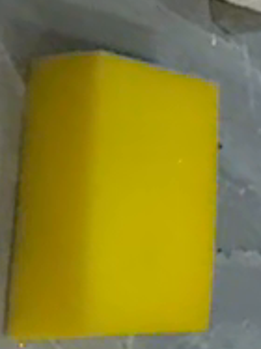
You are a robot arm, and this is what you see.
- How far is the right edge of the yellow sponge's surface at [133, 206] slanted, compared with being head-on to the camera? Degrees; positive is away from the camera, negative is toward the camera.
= 54
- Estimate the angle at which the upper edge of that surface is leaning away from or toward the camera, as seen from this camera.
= Away by 5°.
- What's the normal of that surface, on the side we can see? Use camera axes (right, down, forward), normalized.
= [0.81, -0.05, -0.59]
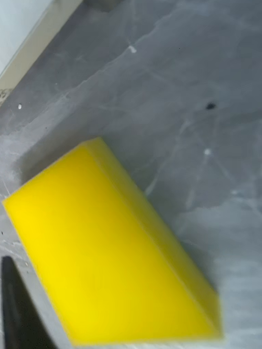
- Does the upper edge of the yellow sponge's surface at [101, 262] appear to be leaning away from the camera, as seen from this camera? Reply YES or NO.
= NO
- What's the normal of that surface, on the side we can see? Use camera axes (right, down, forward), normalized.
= [-0.25, 0.26, -0.93]
